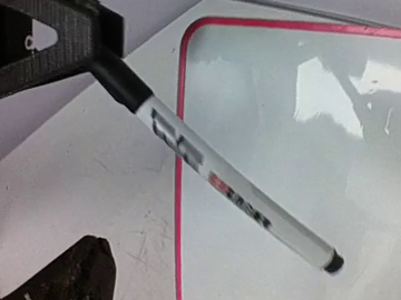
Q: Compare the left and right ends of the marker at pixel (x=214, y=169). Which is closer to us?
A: The left end
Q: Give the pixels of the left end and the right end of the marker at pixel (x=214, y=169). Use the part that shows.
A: (x=97, y=59) and (x=339, y=269)
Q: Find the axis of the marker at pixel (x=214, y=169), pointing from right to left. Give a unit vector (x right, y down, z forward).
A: [-0.74, -0.66, -0.08]
